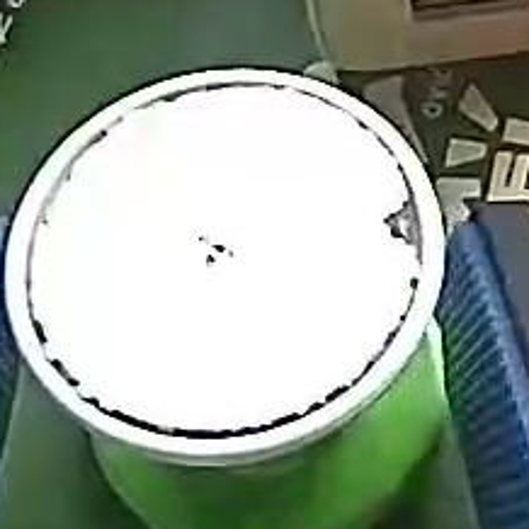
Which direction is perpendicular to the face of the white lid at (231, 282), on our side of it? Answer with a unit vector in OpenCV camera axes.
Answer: (-0.12, -0.48, -0.87)
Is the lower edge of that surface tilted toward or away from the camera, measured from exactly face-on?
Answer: Toward
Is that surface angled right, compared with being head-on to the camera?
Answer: No
